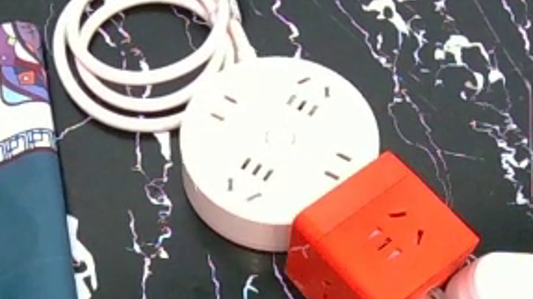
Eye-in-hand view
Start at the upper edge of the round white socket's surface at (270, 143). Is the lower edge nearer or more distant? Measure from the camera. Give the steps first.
Normal (right, down, forward): (0.03, -0.57, -0.82)
Result: Nearer.

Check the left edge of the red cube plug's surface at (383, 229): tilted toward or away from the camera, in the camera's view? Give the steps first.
Normal (right, down, forward): (0.08, -0.58, -0.81)
Result: Toward.

